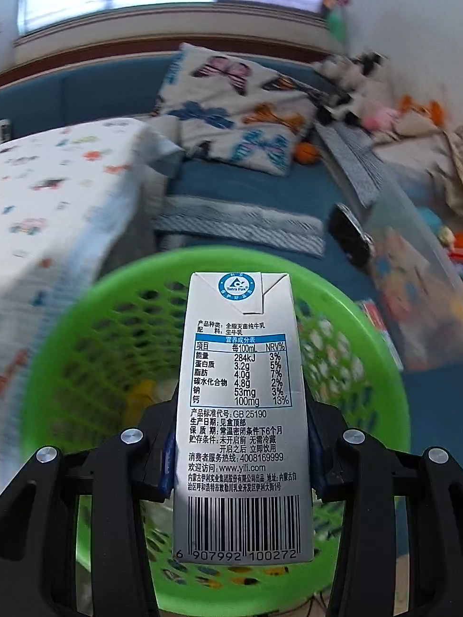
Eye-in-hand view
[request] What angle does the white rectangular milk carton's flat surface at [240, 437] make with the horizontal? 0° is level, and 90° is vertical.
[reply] 3°
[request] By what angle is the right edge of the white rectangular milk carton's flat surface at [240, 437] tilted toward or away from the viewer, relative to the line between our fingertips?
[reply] away by 3°
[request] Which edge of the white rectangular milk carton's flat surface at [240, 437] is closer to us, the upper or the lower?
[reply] lower
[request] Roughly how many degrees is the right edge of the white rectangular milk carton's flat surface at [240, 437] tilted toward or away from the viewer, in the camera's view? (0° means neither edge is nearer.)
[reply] away by 3°
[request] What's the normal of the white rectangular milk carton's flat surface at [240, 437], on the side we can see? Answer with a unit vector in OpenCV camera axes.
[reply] (0.02, -0.58, -0.82)
